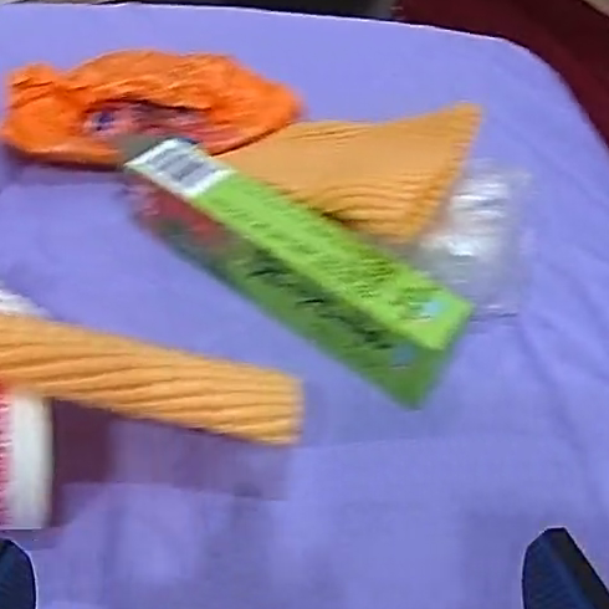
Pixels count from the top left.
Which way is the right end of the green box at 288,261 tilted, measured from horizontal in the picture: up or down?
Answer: Down.
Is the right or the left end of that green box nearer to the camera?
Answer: Right.
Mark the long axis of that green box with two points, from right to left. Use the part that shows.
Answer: 447,364 and 128,159
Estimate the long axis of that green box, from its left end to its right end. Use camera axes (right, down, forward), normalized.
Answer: (0.80, 0.53, -0.29)
